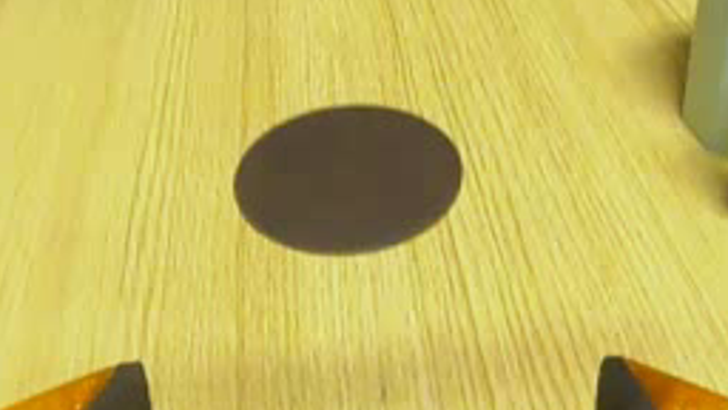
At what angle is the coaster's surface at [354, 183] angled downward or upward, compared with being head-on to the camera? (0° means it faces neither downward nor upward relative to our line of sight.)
43 degrees up
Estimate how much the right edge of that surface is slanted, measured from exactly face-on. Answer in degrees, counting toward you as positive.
7
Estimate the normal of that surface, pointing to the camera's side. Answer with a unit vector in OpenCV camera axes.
(-0.08, -0.66, -0.75)
